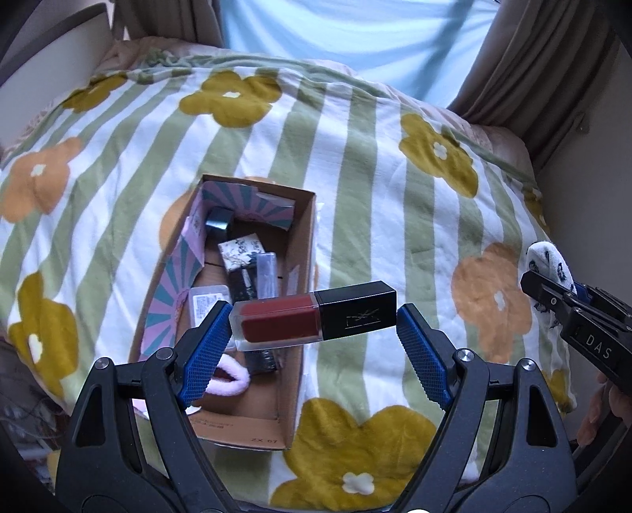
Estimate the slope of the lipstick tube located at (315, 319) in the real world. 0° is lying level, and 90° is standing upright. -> 7 deg
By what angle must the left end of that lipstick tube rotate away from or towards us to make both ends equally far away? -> turn it 4 deg away from us
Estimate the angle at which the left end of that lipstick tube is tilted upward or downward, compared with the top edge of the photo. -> 10 deg down
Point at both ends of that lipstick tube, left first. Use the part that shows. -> (231, 331) and (397, 300)
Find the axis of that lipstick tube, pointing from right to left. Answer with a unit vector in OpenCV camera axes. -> [-0.98, 0.16, -0.11]
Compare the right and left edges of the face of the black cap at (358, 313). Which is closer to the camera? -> left
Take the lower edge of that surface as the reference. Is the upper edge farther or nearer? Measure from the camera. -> nearer
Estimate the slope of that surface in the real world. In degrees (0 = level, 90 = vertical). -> 32 deg
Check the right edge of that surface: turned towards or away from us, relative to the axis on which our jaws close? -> away
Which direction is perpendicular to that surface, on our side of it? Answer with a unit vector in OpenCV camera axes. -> [0.15, 0.15, -0.98]
